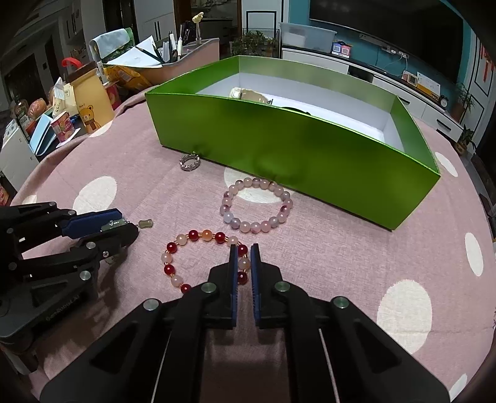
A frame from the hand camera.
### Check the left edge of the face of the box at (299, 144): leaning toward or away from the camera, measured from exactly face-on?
Away from the camera

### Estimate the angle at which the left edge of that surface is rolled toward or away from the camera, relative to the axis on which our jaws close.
28° away from the camera

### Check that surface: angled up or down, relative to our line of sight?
Down

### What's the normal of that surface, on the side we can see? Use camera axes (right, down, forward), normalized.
(-0.46, 0.71, -0.53)

